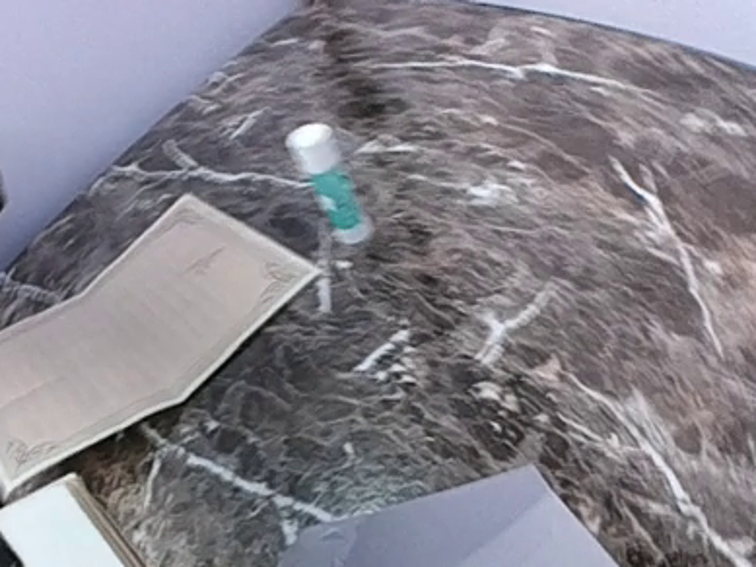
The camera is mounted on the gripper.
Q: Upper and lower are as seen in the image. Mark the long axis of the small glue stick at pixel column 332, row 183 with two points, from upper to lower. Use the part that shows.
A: column 304, row 125 and column 358, row 242
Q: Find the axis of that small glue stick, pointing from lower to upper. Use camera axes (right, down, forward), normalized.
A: [-0.28, -0.69, -0.67]
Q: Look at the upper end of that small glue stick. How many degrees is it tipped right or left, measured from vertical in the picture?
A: left by 25°
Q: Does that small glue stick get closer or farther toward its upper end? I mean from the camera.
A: closer
